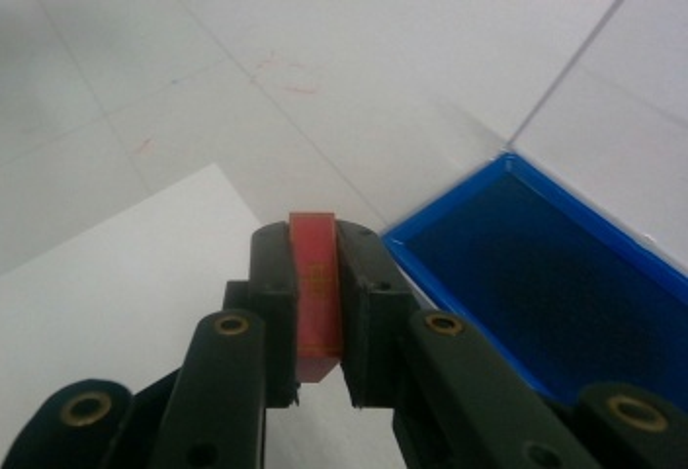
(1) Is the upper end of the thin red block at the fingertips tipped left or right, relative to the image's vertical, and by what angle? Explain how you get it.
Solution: Ends: upper (x=312, y=213); lower (x=323, y=381)
Result: 4 degrees left
